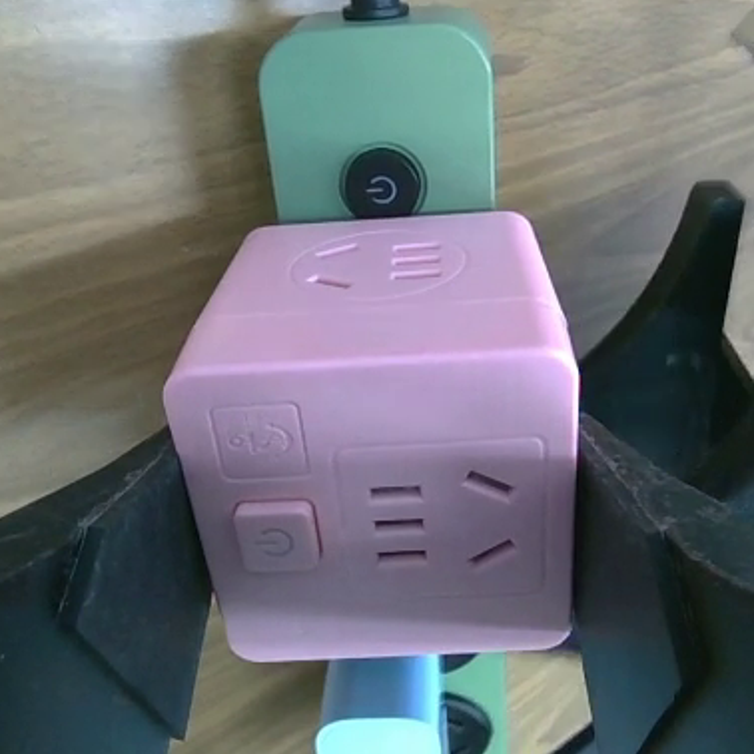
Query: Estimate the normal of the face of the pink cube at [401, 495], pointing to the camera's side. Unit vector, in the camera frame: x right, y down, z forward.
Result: [-0.05, 0.44, -0.90]
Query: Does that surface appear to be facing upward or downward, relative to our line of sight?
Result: down
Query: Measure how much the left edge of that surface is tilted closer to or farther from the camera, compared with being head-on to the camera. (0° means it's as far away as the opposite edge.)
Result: farther by 2°
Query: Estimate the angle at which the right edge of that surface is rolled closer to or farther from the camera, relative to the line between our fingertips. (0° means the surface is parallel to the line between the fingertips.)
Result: 0°
